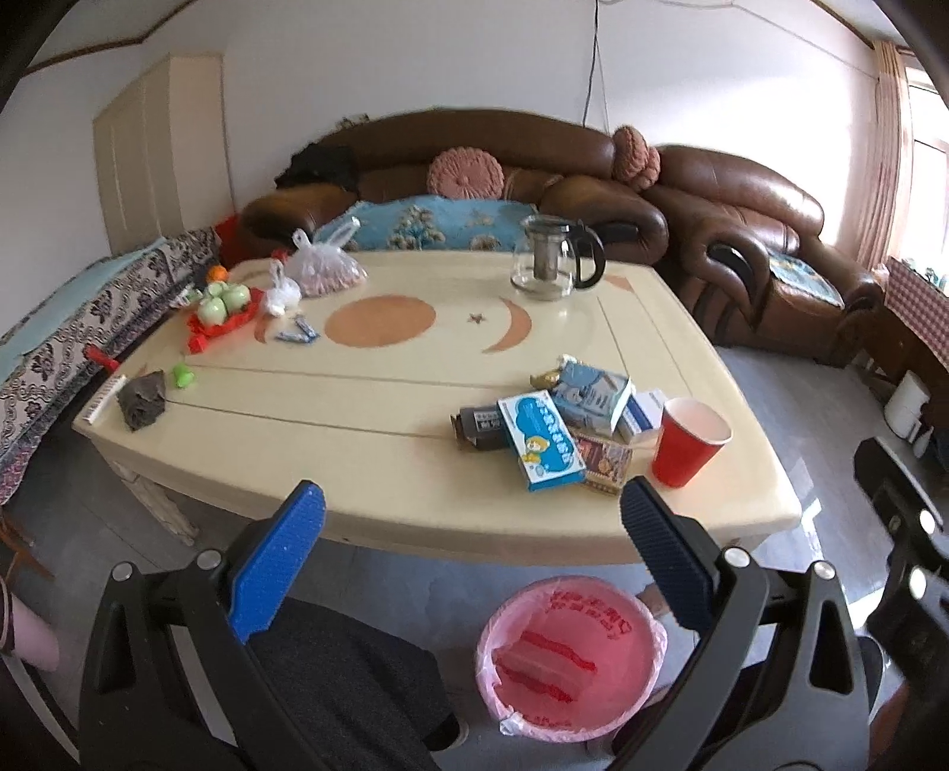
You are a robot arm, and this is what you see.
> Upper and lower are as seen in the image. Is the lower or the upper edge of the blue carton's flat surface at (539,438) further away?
upper
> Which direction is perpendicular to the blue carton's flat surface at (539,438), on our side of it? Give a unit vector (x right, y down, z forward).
(0.00, -0.69, -0.72)
